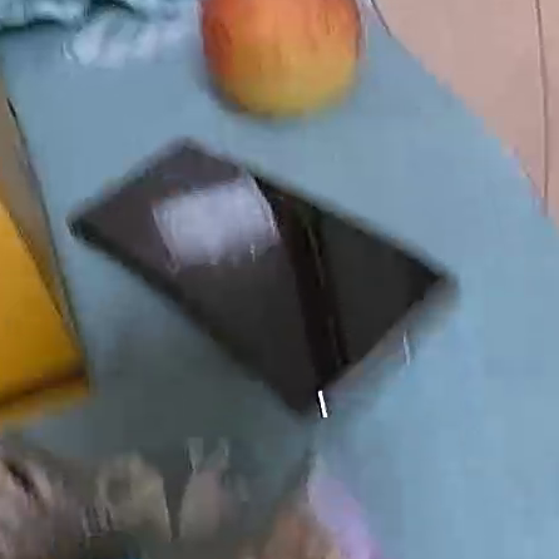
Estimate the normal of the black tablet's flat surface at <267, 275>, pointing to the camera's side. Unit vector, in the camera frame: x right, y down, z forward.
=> (-0.17, -0.73, -0.66)
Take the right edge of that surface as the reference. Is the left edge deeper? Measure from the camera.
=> Yes.
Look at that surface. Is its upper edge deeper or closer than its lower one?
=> Deeper.
